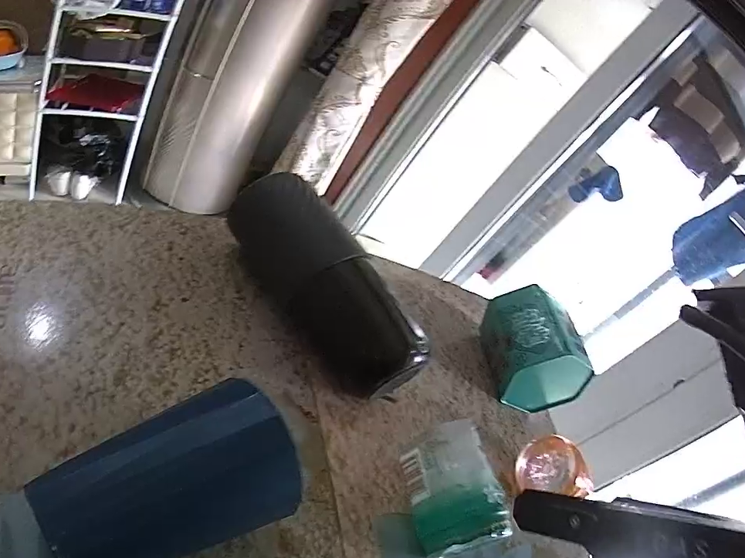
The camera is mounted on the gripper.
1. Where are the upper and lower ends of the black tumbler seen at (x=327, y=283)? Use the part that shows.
(x=249, y=185) and (x=396, y=389)
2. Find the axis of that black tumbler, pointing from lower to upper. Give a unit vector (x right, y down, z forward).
[-0.54, -0.79, 0.27]
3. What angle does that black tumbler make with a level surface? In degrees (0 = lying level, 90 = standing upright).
6 degrees
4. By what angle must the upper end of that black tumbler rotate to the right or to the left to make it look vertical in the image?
Turn it right by 36 degrees
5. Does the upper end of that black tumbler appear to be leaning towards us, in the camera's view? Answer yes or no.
No
